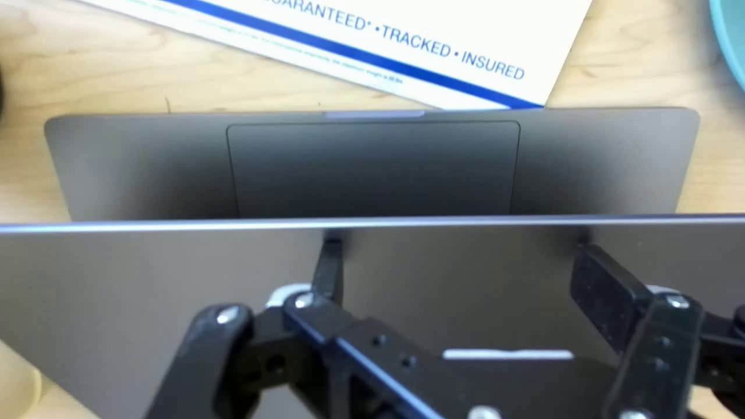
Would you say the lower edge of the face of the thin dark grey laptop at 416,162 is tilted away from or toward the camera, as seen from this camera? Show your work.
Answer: Normal (right, down, forward): (0.01, 0.34, -0.94)
Result: away from the camera
